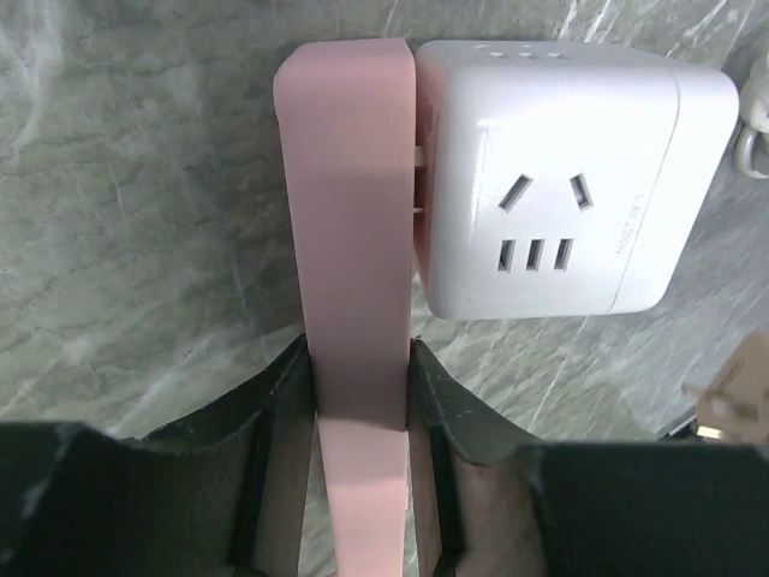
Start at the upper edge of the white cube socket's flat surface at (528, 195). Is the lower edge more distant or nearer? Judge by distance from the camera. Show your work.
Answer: Normal (right, down, forward): (0.13, 0.51, -0.85)
Result: more distant
